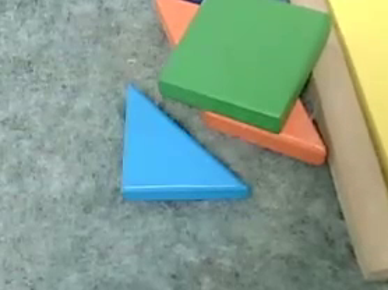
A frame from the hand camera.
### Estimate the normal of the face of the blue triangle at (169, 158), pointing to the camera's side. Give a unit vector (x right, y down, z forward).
[0.00, -0.57, -0.82]

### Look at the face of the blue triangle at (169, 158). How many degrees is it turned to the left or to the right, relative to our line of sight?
Left by 2 degrees

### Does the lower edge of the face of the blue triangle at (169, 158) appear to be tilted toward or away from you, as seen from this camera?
Toward

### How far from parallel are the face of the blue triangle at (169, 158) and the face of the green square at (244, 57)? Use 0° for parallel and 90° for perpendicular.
6 degrees

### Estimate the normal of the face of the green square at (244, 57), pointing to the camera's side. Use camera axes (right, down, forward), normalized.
[-0.03, -0.48, -0.88]

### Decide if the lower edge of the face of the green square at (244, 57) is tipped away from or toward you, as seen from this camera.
Toward

